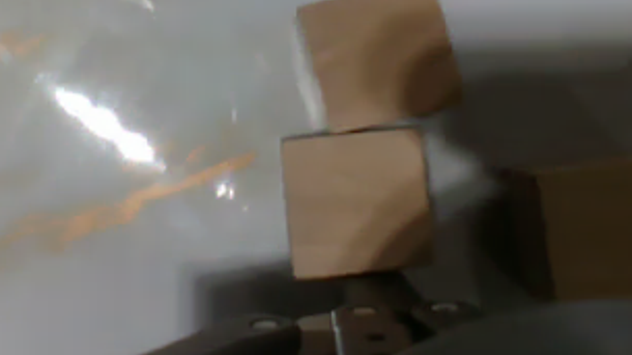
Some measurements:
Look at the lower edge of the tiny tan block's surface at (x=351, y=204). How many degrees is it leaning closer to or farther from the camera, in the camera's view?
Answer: 1 deg closer.
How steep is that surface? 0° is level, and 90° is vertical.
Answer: 9 deg.
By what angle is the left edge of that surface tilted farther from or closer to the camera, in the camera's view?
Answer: 0 deg.
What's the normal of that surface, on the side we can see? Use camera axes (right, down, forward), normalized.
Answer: (-0.04, -0.04, -1.00)
